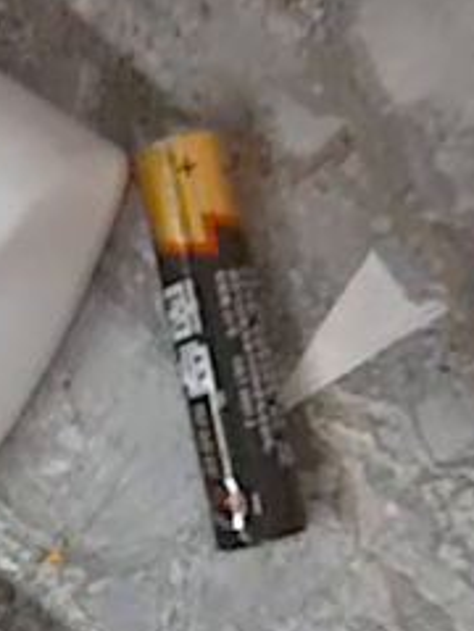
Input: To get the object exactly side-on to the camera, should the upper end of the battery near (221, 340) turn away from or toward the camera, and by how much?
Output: Turn it toward the camera by 7 degrees.
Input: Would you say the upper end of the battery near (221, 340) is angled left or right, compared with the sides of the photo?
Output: Left.
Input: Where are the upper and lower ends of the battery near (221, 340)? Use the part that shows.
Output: (177, 133) and (264, 543)
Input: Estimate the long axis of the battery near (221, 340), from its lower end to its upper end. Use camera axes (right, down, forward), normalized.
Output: [-0.23, -0.96, 0.14]
